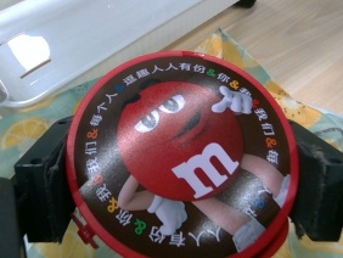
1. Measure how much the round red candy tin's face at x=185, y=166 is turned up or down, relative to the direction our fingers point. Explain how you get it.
Normal (right, down, forward): x=0.06, y=-0.37, z=-0.93
Fingers: x=-0.07, y=-0.36, z=0.93
Result: Up by 43 degrees.
